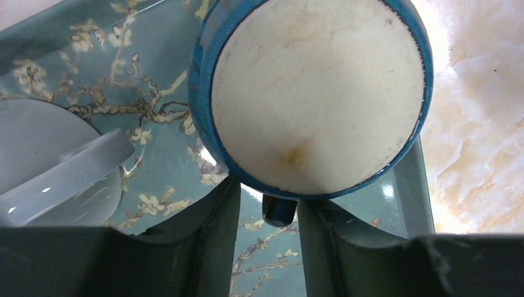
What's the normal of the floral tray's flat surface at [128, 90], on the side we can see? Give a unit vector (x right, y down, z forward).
[0.00, 0.39, -0.92]
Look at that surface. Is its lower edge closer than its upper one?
no
